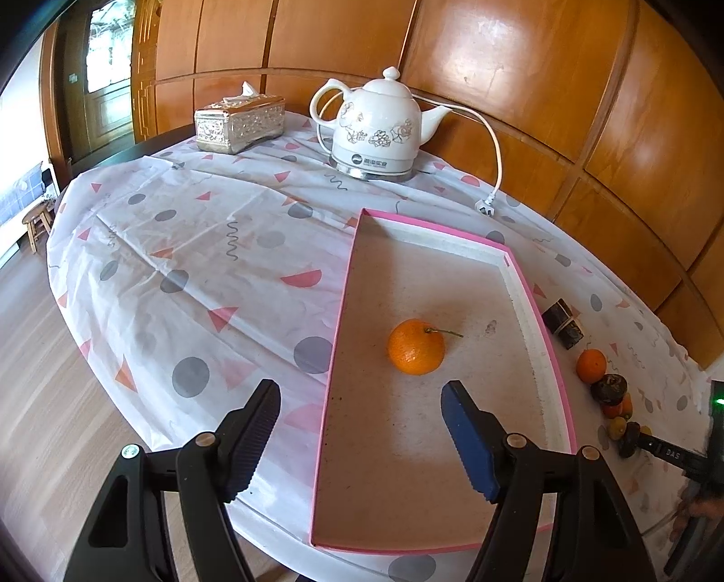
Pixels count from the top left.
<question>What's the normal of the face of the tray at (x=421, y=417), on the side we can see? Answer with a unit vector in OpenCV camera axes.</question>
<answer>(0.19, -0.68, -0.71)</answer>
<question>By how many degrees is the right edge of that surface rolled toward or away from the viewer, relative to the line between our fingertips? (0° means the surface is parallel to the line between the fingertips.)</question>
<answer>Away by 10 deg.</answer>
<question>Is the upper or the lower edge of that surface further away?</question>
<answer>Upper.</answer>
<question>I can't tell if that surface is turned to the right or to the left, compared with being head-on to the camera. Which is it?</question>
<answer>Right.</answer>
